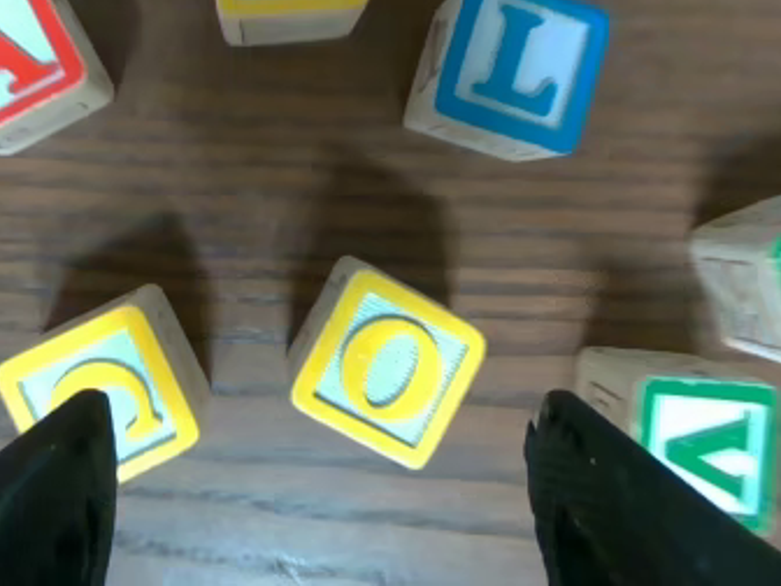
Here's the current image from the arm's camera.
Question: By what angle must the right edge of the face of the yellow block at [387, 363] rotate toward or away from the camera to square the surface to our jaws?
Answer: turn it 3 deg toward the camera

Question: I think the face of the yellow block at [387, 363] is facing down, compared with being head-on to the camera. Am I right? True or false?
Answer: true

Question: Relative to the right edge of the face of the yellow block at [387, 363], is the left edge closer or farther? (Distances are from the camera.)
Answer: closer

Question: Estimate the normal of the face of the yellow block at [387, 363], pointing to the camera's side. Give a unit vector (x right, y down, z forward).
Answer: [0.15, 0.13, -0.98]

